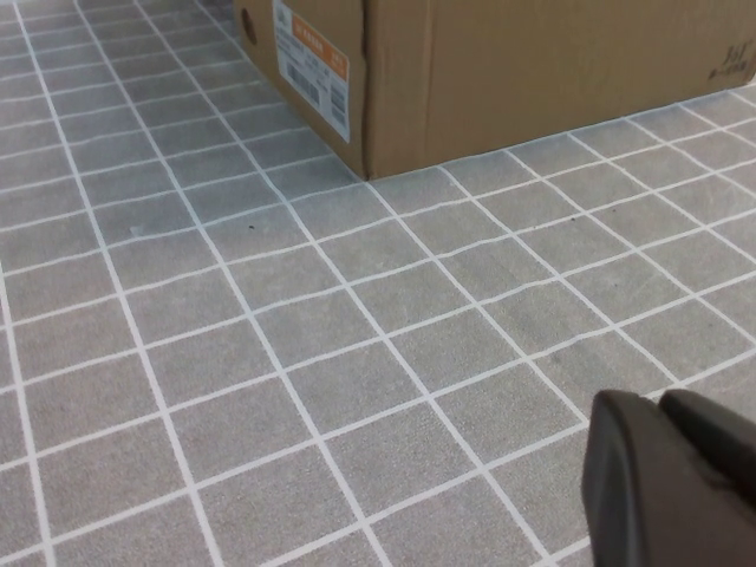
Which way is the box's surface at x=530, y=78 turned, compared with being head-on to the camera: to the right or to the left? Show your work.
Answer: Normal (right, down, forward): [0.44, 0.60, -0.67]
Result: right
